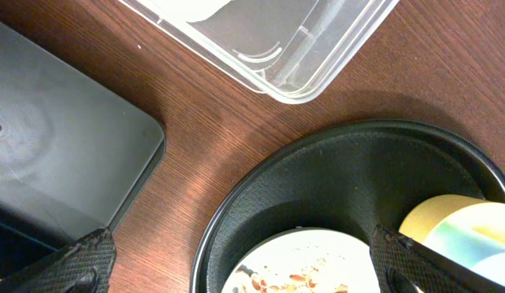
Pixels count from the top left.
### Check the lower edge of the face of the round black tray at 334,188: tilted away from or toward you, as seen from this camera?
Away

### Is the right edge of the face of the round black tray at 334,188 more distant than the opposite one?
Yes

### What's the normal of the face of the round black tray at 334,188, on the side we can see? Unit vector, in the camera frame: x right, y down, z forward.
x=0.12, y=0.22, z=-0.97

